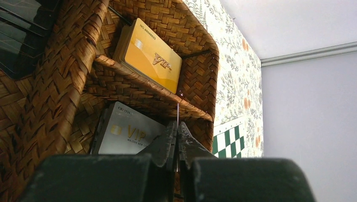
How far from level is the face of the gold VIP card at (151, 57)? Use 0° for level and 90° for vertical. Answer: 1 degree.
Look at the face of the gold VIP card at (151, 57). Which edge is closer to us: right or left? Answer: Left.
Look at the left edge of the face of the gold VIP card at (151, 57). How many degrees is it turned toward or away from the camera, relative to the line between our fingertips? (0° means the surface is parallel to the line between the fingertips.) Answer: Toward by 54 degrees.
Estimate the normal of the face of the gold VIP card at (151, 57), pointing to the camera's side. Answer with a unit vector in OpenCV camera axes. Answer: [0.81, -0.06, -0.59]
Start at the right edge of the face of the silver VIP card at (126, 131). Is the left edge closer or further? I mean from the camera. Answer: Closer.
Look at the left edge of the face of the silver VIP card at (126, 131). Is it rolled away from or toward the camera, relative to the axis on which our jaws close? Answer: Toward.
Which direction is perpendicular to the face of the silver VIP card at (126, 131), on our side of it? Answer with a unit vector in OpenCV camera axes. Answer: [0.80, -0.06, -0.59]
